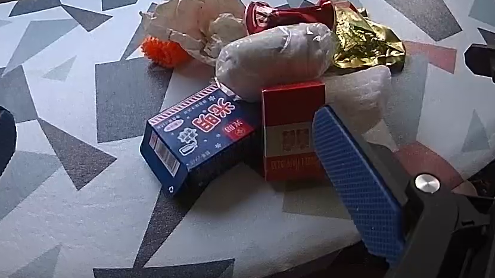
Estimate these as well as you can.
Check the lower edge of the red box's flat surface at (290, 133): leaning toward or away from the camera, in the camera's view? away from the camera
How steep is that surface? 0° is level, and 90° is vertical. 59 degrees
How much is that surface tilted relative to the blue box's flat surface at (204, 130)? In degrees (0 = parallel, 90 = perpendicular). 60 degrees
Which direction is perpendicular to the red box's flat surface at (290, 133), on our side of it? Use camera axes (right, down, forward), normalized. [0.05, 0.37, -0.93]
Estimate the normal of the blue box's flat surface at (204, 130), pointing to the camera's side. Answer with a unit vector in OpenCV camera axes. [-0.02, -0.61, -0.79]
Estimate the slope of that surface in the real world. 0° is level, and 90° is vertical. 1 degree
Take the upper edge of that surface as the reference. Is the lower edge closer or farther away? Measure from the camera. closer
